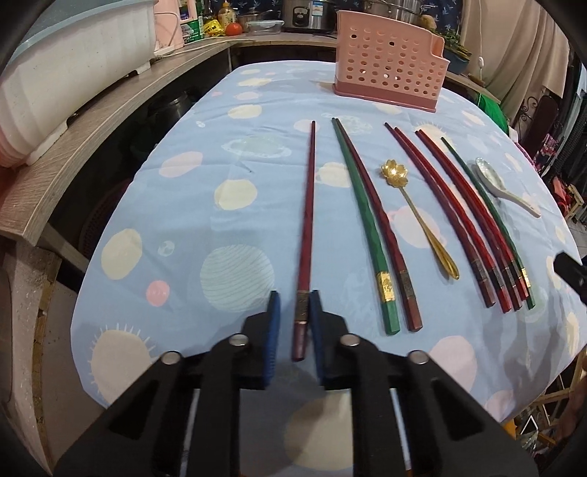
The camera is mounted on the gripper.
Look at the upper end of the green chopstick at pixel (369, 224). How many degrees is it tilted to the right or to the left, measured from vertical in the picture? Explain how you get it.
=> Ends: upper (332, 118); lower (393, 334)
Result: to the left by 16 deg
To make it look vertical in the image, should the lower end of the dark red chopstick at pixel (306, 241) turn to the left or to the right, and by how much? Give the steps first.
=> Ends: lower (297, 361); upper (313, 121)
Result: turn it to the right by 4 deg
